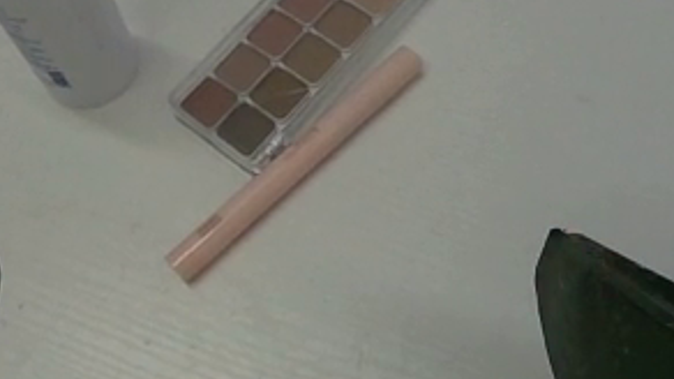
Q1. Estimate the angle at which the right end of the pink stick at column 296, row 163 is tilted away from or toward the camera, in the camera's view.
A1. away from the camera by 13 deg

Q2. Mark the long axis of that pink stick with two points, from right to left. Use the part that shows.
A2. column 416, row 53 and column 176, row 273

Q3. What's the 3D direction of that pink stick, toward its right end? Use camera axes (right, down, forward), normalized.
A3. [0.71, -0.67, 0.23]

